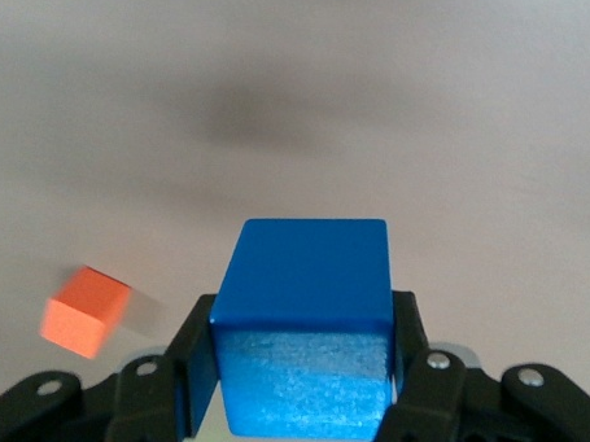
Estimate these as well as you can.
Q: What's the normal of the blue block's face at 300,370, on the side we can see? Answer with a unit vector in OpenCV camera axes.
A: [-0.17, 0.51, -0.84]
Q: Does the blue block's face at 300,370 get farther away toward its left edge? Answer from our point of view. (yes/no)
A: yes
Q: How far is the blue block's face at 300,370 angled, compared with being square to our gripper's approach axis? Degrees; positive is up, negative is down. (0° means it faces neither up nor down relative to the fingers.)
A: -14
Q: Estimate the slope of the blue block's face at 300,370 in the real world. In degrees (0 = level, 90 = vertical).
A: 3 deg
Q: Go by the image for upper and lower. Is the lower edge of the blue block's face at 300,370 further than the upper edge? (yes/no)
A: yes
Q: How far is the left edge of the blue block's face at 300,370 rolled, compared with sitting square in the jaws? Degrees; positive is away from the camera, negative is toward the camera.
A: 6
